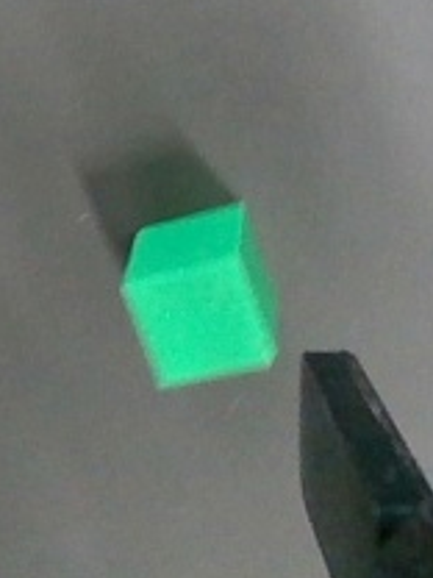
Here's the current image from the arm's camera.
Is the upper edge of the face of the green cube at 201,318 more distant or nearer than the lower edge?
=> Nearer
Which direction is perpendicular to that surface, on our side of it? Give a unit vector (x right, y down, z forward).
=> [-0.03, 0.45, -0.89]
